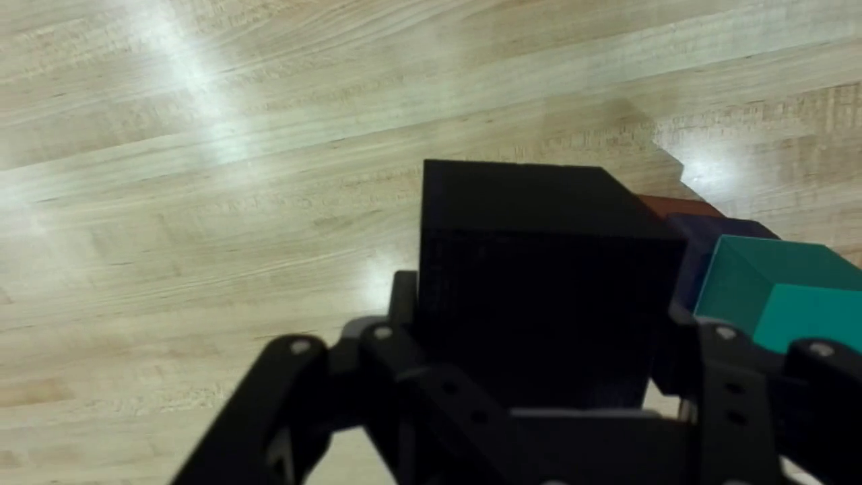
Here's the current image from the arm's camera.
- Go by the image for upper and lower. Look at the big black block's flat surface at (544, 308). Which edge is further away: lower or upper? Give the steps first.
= Normal (right, down, forward): x=-0.01, y=0.37, z=-0.93
Result: The lower edge
